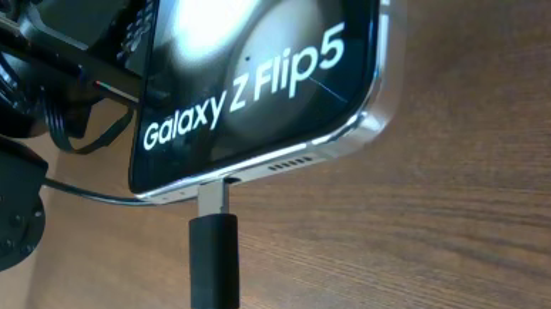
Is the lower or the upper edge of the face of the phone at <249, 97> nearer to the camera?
The lower edge.
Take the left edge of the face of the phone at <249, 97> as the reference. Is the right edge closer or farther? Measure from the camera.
Closer.
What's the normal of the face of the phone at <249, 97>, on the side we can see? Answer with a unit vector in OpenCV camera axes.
[-0.65, -0.27, -0.71]
